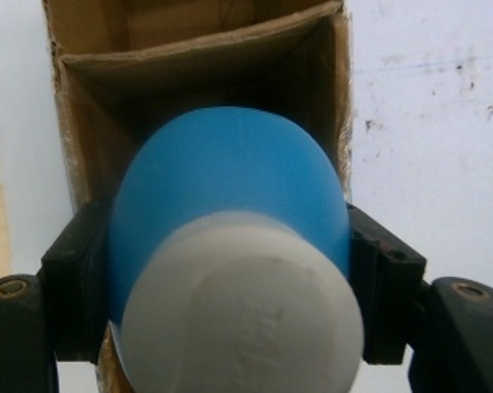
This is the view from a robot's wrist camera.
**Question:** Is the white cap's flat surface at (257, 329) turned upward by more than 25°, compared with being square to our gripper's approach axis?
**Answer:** no

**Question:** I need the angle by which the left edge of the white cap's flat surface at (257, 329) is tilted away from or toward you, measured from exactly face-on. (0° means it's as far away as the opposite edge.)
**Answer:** toward me by 10°

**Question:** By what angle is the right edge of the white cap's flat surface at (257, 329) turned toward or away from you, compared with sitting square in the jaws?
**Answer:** toward me by 2°

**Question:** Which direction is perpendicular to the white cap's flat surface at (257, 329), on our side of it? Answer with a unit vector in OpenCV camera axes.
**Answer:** [0.15, 0.06, -0.99]

